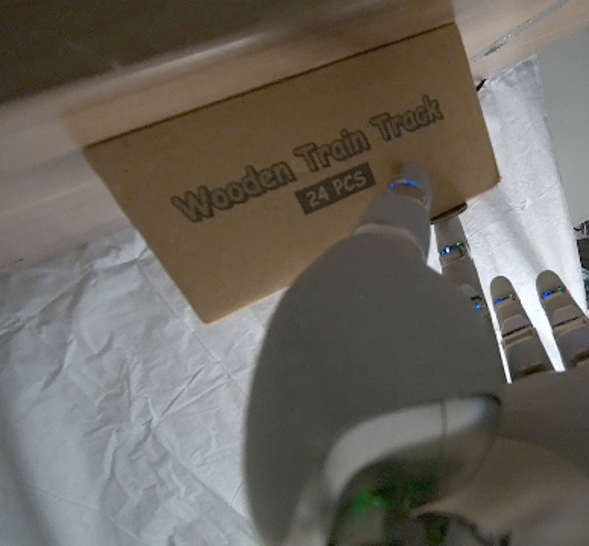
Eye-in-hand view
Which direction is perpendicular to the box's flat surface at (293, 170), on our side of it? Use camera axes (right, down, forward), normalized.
[-0.03, 0.25, -0.97]
